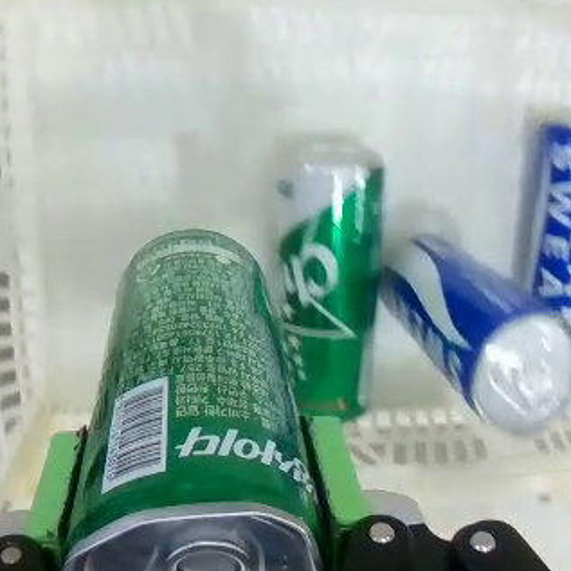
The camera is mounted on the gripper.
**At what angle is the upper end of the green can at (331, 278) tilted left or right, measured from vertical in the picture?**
Right by 1°

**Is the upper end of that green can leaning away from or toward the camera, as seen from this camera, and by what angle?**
Toward by 16°

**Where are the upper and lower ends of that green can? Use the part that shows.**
(331, 137) and (326, 418)

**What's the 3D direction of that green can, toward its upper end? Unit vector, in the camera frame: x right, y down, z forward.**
x=0.00, y=-0.96, z=-0.28

